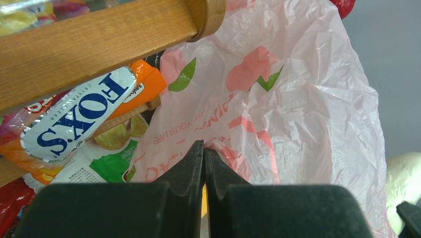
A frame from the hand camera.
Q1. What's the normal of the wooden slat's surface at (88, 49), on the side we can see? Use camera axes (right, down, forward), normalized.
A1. x=0.49, y=-0.01, z=-0.87

